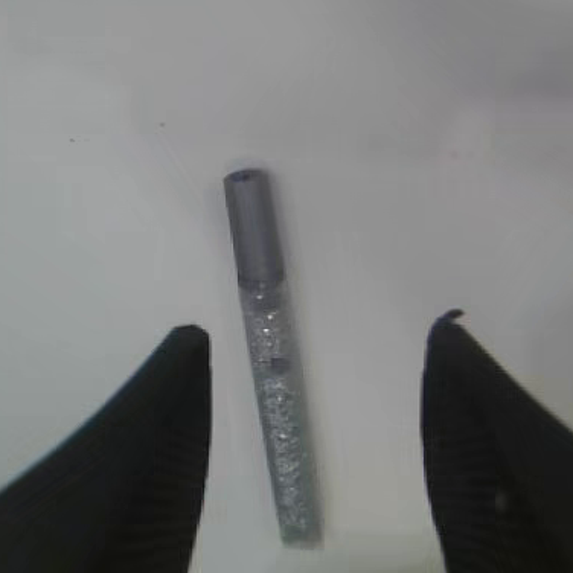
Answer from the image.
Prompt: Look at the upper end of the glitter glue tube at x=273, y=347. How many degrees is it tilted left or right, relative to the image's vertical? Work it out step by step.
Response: Ends: upper x=245, y=170; lower x=304, y=546
Result: left by 9 degrees

